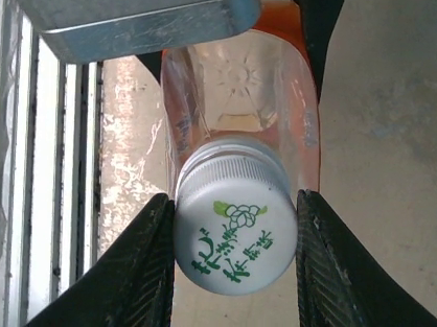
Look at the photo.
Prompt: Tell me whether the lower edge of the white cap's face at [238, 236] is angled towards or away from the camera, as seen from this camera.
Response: Away

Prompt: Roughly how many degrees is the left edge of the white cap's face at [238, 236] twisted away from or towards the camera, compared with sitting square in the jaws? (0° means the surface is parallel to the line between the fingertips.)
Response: 0°

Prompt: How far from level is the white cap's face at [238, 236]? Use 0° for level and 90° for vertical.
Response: 17°

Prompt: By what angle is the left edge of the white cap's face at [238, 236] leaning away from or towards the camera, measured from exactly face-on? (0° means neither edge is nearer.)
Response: 0°

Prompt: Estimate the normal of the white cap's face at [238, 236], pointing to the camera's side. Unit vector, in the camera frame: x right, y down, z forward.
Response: [-0.05, 0.39, -0.92]

